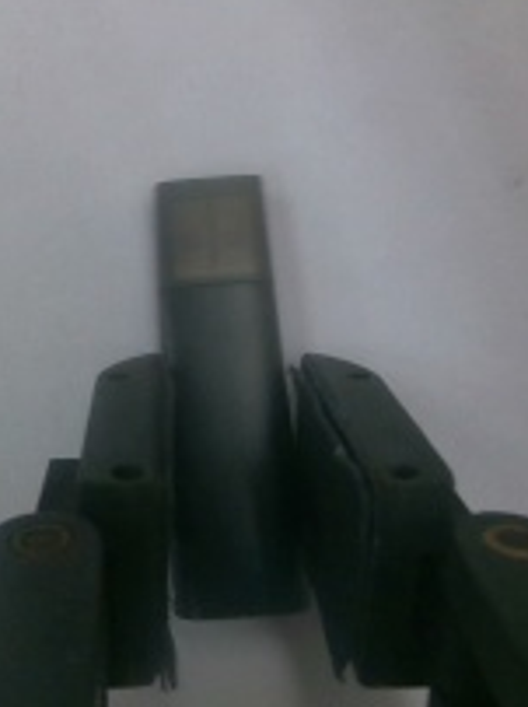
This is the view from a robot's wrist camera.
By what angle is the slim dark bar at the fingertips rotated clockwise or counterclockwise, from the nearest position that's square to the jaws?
5° counterclockwise

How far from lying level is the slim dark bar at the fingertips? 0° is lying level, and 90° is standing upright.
1°

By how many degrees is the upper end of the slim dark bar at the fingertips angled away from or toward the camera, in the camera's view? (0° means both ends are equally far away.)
6° away from the camera

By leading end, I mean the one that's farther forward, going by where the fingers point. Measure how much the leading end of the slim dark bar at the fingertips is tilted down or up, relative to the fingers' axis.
64° up

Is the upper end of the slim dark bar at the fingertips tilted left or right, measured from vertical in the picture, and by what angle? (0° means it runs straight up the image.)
5° left

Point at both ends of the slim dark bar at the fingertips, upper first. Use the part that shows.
(209, 178) and (244, 615)

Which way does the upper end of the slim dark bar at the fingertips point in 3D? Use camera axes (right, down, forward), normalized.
x=-0.09, y=-0.99, z=0.14

